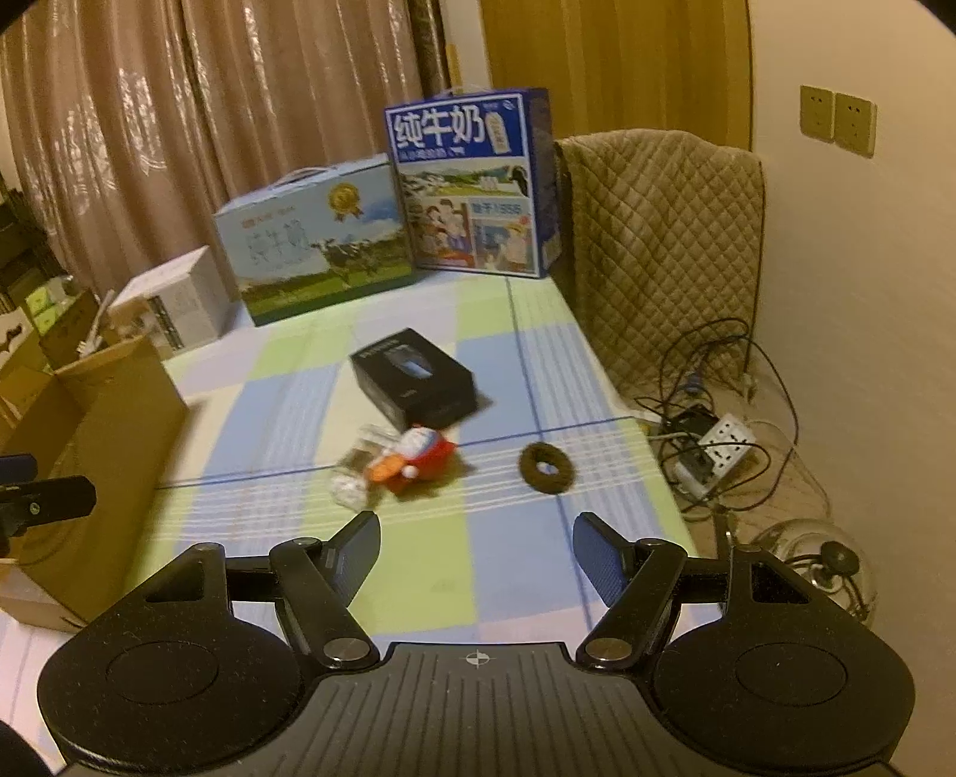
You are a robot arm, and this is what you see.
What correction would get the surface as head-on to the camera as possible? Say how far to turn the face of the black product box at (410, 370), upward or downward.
turn it 55 deg down

